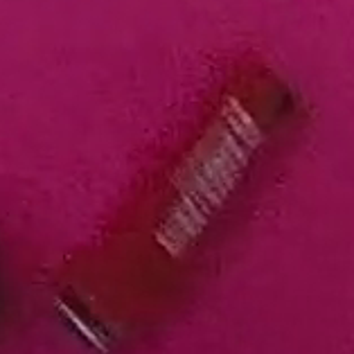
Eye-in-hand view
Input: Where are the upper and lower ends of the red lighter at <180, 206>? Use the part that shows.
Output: <278, 77> and <78, 331>
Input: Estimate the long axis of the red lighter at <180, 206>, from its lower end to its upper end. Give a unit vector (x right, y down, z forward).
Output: [0.52, -0.62, 0.59]
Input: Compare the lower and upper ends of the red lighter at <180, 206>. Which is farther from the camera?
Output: The upper end
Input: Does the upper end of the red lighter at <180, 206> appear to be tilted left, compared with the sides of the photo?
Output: No
